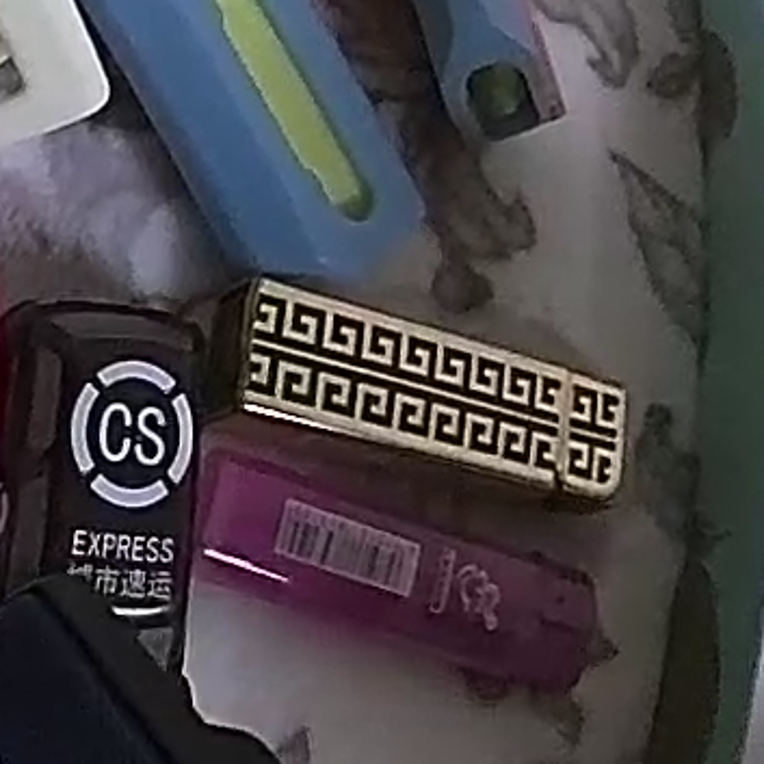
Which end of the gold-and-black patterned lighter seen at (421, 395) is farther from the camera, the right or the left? Right.
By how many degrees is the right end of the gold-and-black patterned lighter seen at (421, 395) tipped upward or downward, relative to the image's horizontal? 17° down.
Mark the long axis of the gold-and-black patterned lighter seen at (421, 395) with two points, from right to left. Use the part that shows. (628, 460) and (209, 331)
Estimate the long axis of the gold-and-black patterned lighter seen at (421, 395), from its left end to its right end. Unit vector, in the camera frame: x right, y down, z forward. x=0.84, y=0.25, z=0.49
